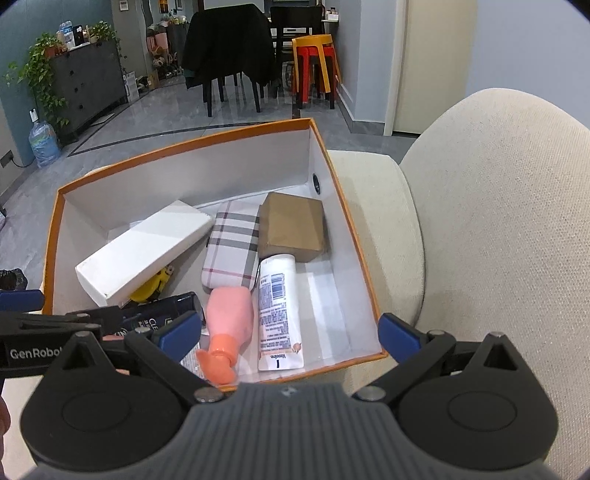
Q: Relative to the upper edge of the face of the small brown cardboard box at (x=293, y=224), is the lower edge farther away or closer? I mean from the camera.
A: Closer.
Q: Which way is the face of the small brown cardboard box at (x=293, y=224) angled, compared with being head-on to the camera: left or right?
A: Right.
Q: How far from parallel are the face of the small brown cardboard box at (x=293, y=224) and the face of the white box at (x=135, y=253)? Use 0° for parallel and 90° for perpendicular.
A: 16 degrees.
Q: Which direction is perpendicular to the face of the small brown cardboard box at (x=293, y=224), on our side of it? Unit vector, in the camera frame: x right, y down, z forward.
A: [0.19, -0.50, -0.84]
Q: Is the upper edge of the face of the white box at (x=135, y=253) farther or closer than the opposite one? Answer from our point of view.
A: Farther.
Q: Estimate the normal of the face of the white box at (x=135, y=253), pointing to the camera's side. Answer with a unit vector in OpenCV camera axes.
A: [0.26, -0.71, -0.66]
